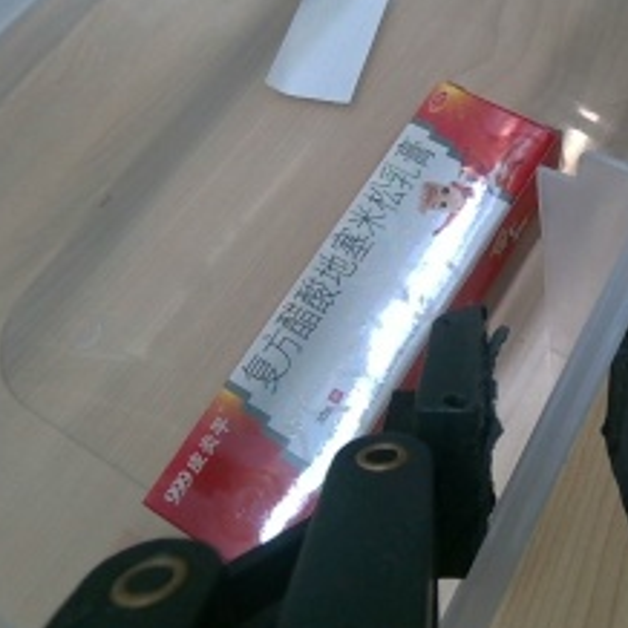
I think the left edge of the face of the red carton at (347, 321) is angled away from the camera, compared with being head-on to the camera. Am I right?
yep
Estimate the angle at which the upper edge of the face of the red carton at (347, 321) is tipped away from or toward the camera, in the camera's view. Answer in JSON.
{"direction": "away", "degrees": 19}
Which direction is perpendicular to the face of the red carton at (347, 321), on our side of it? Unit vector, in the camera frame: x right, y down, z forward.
[-0.29, -0.33, -0.90]
